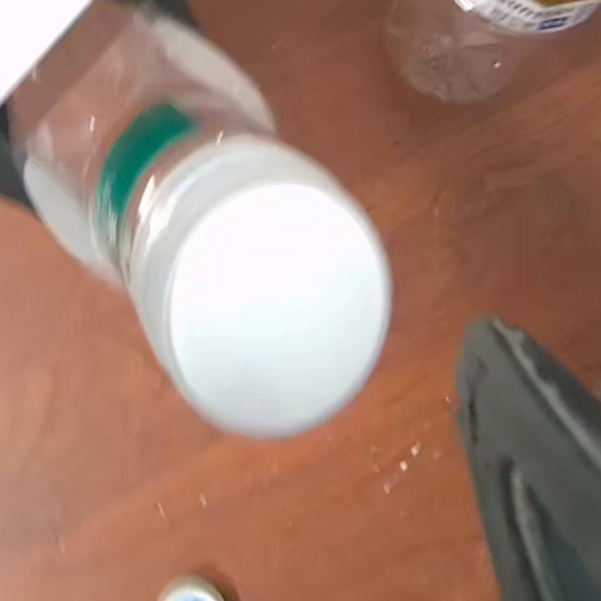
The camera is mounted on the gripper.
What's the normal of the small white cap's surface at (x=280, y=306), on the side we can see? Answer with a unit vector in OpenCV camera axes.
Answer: [0.37, 0.38, -0.85]
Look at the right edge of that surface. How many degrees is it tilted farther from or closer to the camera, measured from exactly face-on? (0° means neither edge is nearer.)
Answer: 23 deg farther
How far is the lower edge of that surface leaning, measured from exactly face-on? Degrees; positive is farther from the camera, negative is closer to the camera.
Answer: 25
